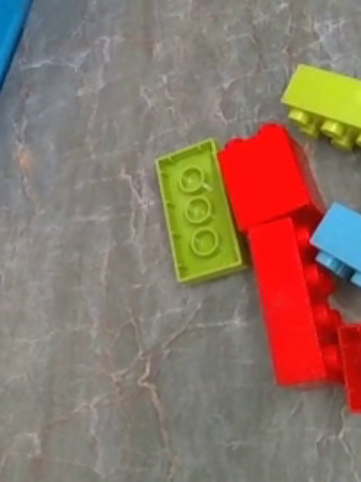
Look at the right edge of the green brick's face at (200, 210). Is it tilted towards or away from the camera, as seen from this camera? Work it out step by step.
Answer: Normal (right, down, forward): [-0.45, -0.22, -0.86]
Result: towards the camera
